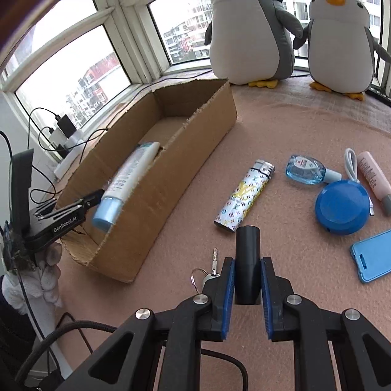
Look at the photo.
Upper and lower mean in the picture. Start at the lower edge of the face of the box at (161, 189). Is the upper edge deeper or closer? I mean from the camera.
closer
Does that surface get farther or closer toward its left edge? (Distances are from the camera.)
closer
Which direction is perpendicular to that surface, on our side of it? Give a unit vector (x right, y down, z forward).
(0.81, 0.31, -0.51)
